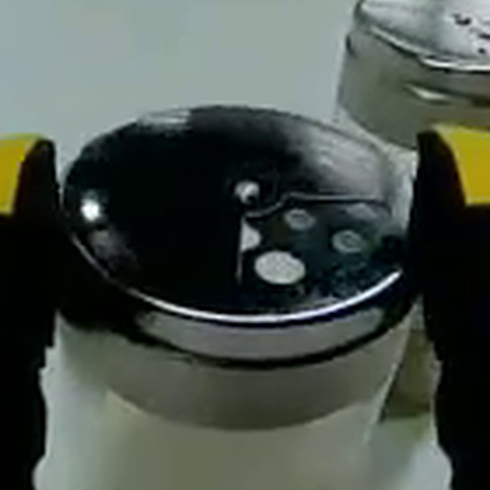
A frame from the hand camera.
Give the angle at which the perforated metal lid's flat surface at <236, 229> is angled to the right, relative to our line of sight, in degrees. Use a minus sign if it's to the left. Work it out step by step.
Normal (right, down, forward): (0.10, -0.76, -0.64)
Result: 9
